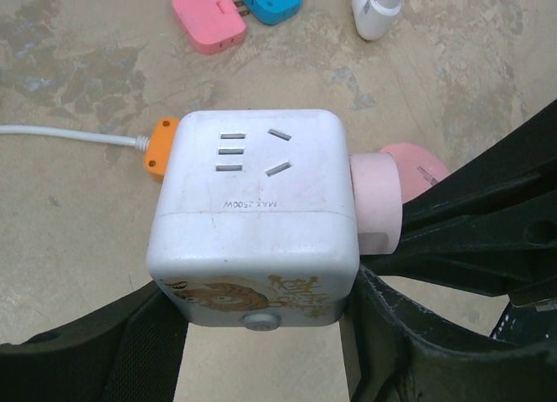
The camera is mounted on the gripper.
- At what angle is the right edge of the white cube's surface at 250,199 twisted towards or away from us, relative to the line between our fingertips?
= towards by 1 degree
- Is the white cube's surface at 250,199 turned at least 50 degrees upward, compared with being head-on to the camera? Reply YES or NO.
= NO
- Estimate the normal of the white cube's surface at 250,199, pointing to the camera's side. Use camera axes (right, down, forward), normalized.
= (-0.03, -0.55, -0.84)
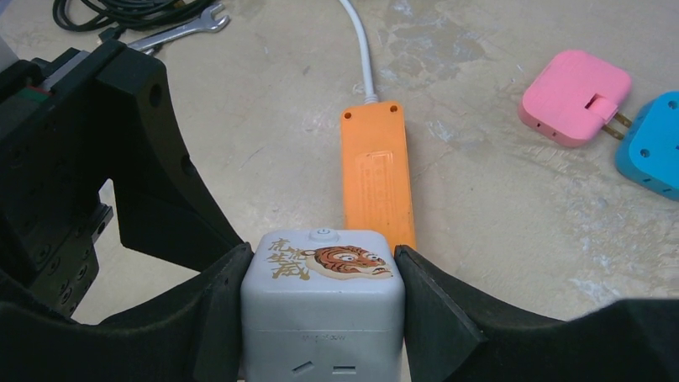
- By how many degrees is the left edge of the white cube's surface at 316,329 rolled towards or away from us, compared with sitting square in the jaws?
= 0 degrees
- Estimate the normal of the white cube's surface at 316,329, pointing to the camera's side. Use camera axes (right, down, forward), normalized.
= (0.04, 0.19, -0.98)
